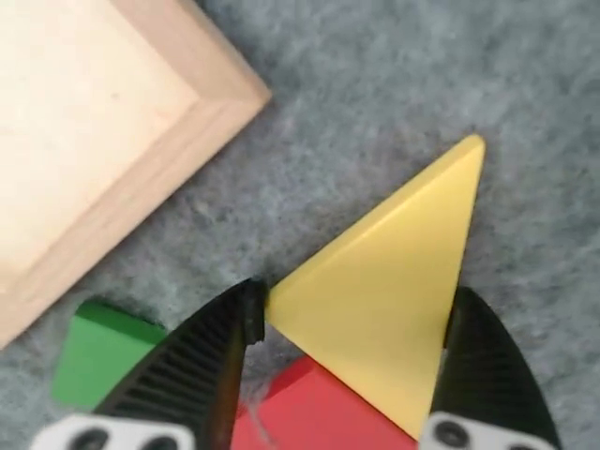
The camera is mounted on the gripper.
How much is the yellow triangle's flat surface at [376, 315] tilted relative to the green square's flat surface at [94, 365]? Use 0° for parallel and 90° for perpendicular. 2 deg
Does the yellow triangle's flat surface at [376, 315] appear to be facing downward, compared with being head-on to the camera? yep
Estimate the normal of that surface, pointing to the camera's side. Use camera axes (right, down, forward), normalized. (-0.08, 0.45, -0.89)
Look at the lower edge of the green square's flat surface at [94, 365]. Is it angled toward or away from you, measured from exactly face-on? away from me
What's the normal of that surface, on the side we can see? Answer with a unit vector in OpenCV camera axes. (-0.05, 0.45, -0.89)
